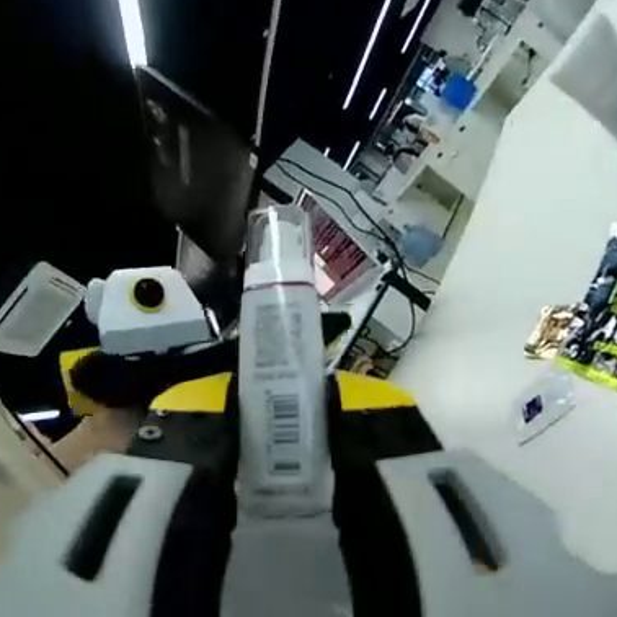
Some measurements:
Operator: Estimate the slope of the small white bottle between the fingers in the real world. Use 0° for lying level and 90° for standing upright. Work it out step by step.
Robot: Ends: lower (288, 516); upper (276, 206)
Axis, upper to lower (right, down, forward): (0.08, 0.89, -0.44)
Up: (-0.79, -0.61, -0.05)
Result: 36°
